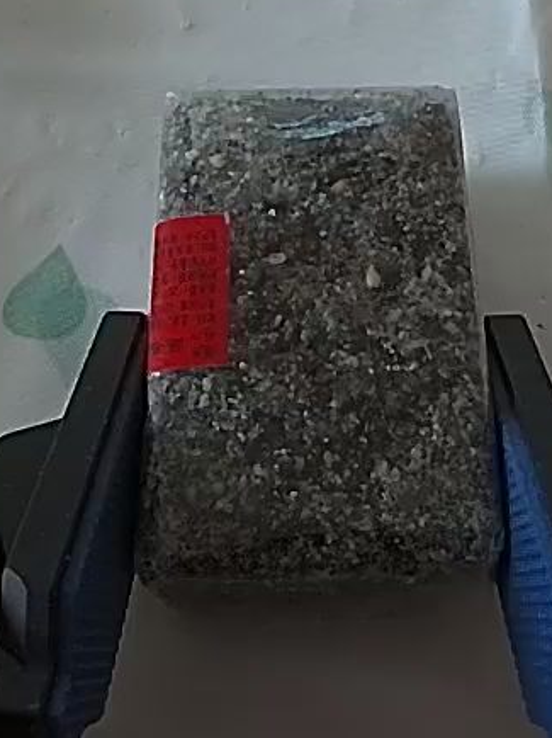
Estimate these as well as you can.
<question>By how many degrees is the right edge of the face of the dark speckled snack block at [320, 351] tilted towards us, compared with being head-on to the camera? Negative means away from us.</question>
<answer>2</answer>
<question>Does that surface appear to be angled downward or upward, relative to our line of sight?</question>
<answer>Up</answer>
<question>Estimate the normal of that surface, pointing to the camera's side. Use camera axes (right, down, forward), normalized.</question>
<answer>(-0.07, -0.31, -0.95)</answer>
